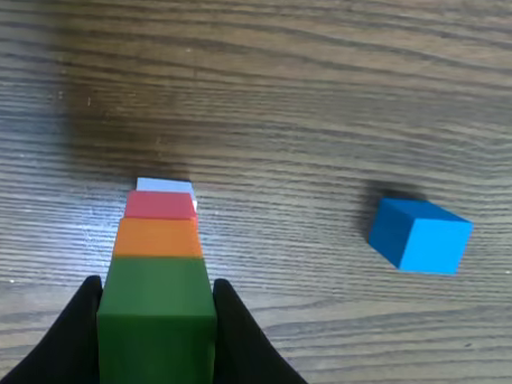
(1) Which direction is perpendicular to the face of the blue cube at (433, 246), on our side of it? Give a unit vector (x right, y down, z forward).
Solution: (0.25, 0.29, -0.92)
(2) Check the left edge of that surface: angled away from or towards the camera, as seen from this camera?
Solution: towards the camera
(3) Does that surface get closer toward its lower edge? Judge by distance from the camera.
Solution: nope
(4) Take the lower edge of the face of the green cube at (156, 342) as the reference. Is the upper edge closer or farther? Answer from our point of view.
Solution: closer
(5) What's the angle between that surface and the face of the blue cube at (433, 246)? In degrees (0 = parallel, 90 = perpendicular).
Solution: 6°
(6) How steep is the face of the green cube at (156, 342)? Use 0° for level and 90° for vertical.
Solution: 7°
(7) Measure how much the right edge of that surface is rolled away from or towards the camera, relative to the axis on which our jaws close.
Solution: towards the camera by 1°
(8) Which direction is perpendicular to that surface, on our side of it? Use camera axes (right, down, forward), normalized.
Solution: (0.24, 0.19, -0.95)
